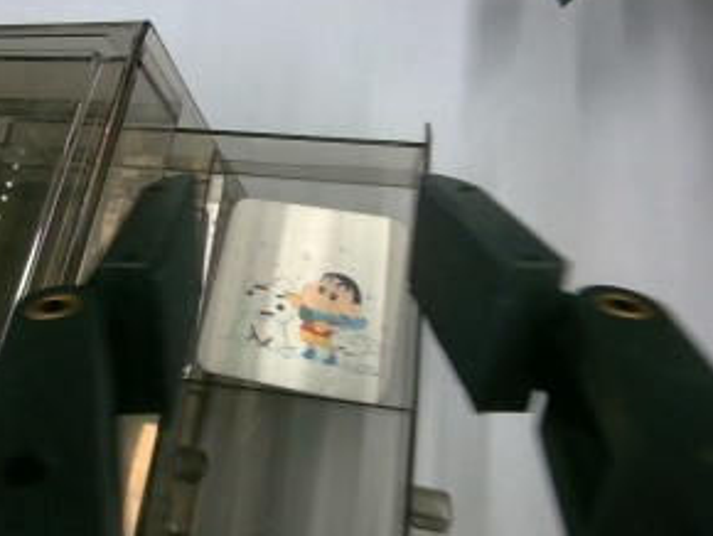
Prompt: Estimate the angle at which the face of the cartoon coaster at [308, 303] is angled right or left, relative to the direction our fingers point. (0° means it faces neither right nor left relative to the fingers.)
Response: Left by 9 degrees.

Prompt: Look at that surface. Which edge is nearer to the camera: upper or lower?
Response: Lower.

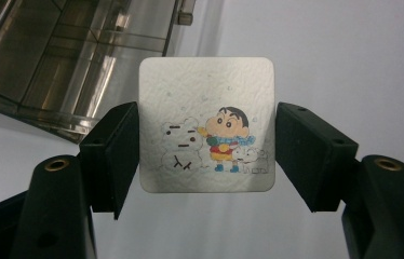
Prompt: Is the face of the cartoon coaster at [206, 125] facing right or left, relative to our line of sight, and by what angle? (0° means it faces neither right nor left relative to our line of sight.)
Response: Right by 2 degrees.

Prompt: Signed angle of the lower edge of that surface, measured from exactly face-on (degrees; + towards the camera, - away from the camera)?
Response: 2

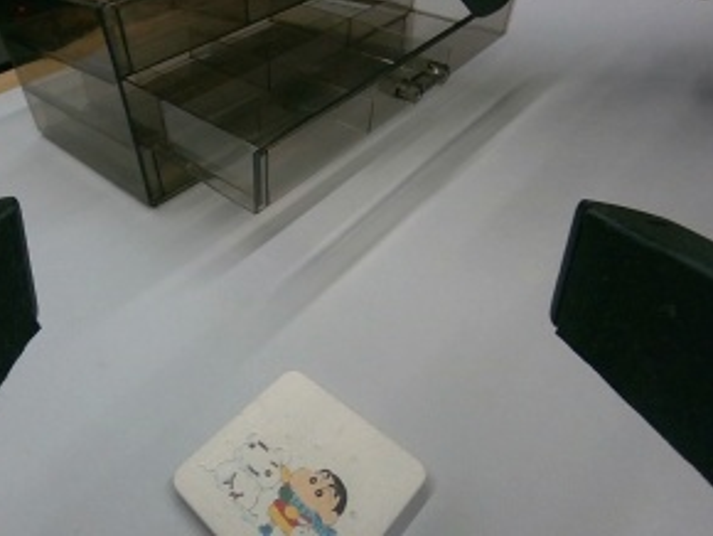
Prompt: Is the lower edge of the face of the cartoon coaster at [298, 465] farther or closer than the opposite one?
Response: Closer.

